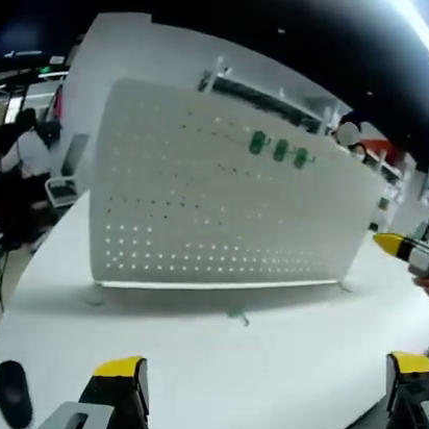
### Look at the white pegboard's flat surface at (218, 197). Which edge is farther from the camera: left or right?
the right edge

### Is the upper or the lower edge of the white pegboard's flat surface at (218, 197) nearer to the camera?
the upper edge

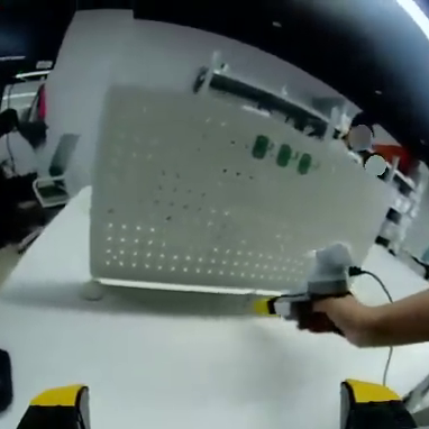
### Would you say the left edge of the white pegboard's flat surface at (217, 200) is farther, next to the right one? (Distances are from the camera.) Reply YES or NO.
NO

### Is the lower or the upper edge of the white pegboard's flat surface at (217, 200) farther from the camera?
the lower edge

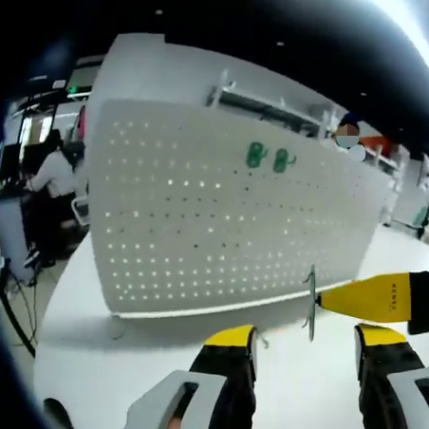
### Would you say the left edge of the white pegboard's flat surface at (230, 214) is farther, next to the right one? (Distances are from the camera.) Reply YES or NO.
NO

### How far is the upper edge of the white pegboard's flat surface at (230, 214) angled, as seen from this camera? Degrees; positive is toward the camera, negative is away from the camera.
19

